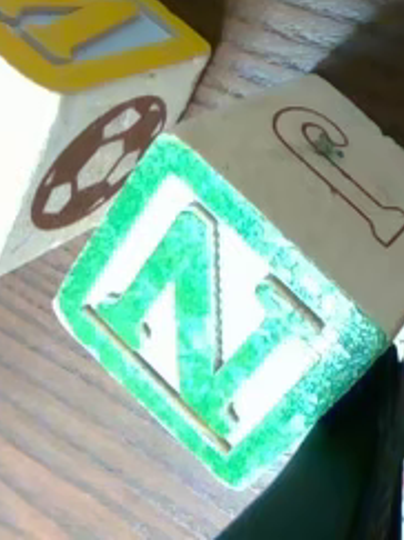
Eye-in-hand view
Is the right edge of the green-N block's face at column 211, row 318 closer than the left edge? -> Yes.
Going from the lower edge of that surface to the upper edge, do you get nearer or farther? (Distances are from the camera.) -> Nearer.
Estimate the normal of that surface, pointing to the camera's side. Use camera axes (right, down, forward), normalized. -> x=-0.59, y=0.34, z=-0.73
